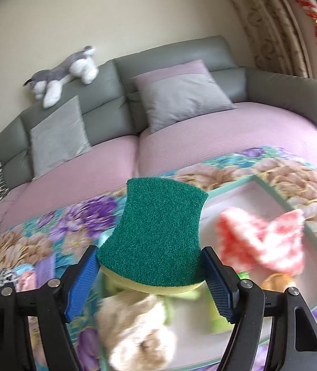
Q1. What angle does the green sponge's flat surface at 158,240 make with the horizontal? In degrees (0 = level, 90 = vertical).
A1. 23 degrees

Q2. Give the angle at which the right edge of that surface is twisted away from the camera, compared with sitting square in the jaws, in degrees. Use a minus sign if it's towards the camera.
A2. 0

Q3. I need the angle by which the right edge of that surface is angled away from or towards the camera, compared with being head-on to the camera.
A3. 3 degrees away

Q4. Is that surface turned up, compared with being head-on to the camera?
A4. Yep

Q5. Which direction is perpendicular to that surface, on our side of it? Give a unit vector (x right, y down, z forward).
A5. (0.05, -0.67, -0.74)

